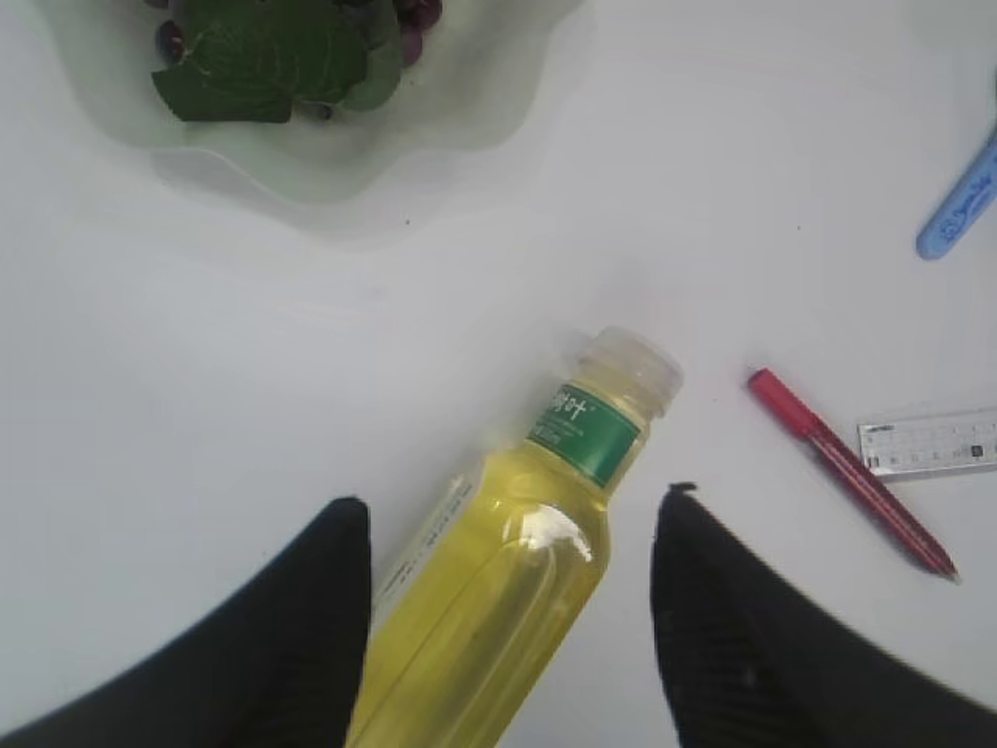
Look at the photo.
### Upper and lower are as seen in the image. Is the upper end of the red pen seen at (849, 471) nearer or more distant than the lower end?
Nearer

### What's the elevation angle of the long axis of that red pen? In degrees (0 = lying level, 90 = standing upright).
0°

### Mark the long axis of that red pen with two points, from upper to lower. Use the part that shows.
(755, 372) and (955, 584)

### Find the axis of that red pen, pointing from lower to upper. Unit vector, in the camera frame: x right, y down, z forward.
(-0.69, -0.72, -0.07)

